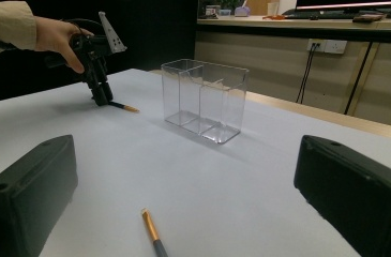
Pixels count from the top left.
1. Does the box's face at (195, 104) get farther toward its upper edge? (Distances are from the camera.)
nope
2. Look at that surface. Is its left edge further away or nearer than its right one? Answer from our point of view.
further away
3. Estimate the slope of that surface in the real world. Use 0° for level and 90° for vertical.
89°
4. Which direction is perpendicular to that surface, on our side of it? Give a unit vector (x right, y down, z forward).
x=-0.64, y=0.37, z=-0.67
